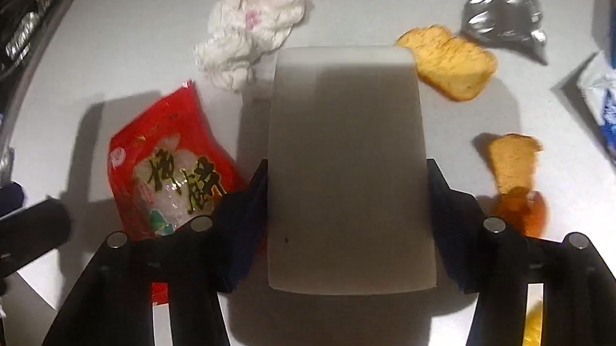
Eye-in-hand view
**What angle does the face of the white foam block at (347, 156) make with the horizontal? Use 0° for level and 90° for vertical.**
6°.

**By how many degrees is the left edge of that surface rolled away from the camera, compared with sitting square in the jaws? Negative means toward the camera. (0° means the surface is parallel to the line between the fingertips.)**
1

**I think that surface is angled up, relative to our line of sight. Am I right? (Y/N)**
Y

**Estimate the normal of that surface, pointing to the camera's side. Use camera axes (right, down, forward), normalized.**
[-0.13, -0.22, -0.97]

